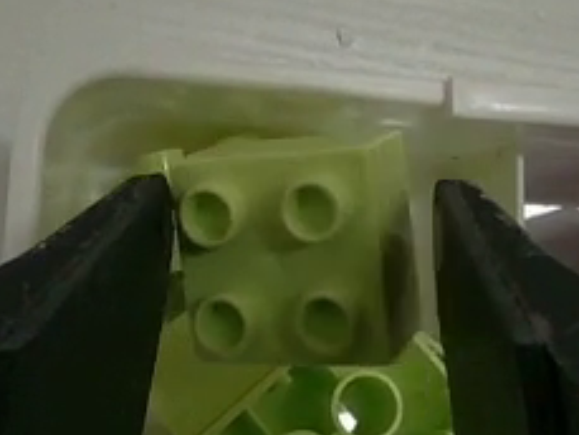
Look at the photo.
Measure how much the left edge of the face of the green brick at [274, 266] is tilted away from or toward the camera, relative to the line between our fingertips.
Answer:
3° away from the camera.
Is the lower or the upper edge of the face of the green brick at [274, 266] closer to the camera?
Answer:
The upper edge.
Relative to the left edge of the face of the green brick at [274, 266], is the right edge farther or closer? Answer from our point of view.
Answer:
Closer.
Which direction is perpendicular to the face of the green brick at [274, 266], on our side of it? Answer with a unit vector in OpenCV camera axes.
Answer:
(-0.13, 0.11, -0.99)
